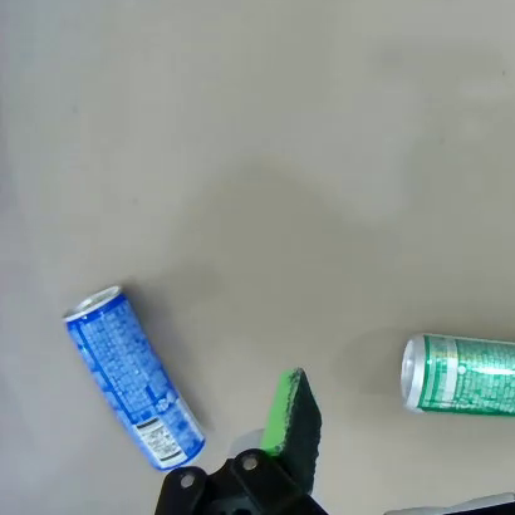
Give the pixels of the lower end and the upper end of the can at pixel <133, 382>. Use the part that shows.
<186, 463> and <88, 297>
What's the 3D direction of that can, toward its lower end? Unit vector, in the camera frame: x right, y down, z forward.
x=0.38, y=0.90, z=0.20
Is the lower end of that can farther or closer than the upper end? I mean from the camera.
farther
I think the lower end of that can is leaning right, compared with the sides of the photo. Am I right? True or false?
true
